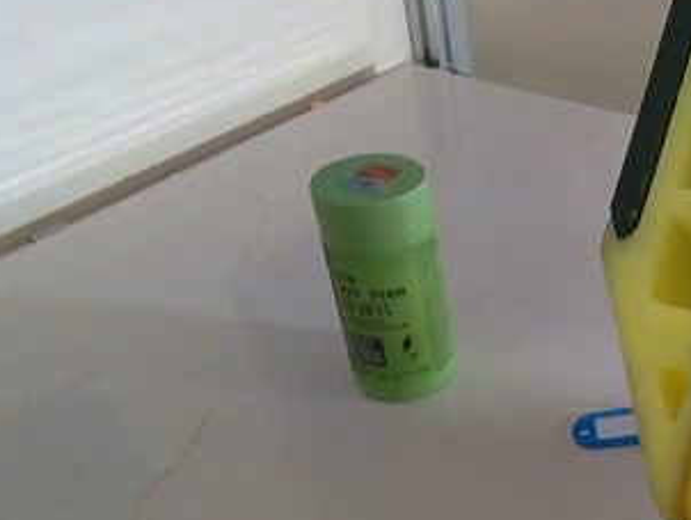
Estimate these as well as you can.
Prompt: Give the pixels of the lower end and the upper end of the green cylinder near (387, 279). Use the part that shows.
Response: (407, 399) and (367, 155)

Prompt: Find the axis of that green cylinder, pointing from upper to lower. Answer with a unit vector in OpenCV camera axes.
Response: (0.15, 0.87, 0.46)

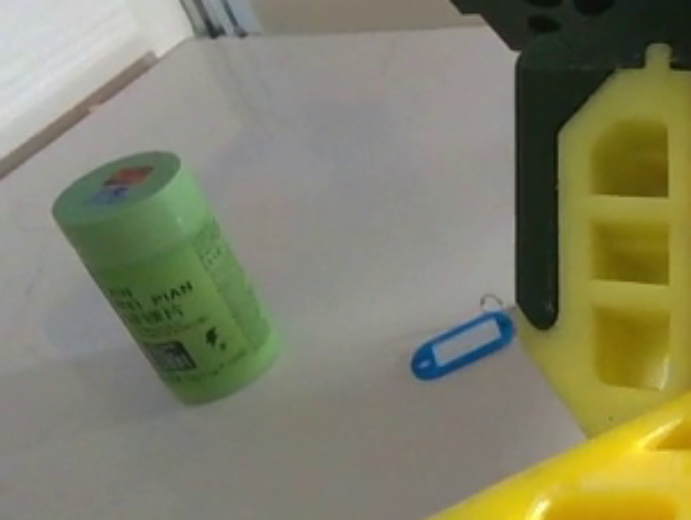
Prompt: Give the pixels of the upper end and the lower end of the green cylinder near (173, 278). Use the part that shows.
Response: (104, 165) and (241, 387)

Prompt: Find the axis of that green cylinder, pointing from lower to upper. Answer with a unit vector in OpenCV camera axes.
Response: (-0.36, -0.76, -0.54)

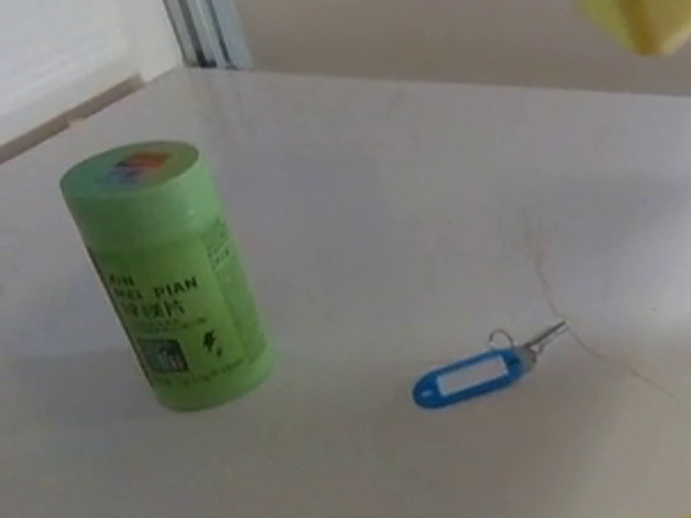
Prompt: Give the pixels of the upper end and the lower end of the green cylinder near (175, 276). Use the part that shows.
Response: (120, 147) and (228, 400)

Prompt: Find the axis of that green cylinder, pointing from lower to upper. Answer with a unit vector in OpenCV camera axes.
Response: (-0.24, -0.84, -0.48)

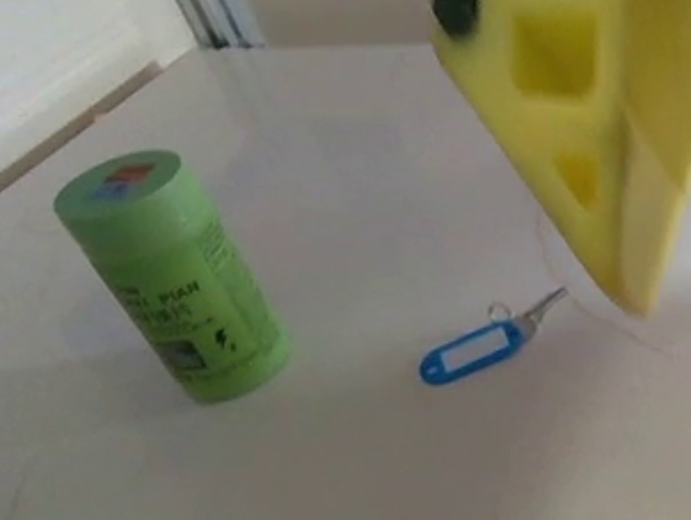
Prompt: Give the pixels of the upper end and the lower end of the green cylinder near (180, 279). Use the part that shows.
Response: (104, 162) and (252, 388)

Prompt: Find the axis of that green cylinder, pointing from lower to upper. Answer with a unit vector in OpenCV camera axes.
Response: (-0.37, -0.78, -0.50)

